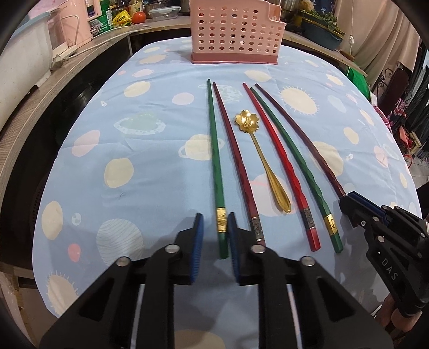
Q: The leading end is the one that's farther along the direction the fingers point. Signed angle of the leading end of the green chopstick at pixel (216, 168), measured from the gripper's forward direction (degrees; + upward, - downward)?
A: 46
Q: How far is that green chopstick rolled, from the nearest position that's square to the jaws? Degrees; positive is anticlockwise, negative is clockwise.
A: 6
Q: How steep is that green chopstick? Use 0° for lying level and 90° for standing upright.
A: 0 degrees.
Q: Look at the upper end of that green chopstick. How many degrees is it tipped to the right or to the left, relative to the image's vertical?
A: Left by 5 degrees.
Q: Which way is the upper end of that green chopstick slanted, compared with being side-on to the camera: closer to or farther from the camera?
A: Farther.
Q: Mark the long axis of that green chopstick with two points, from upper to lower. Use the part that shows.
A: (208, 79) and (224, 258)
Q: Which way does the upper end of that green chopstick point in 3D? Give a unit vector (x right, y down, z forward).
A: (-0.07, -0.87, 0.48)
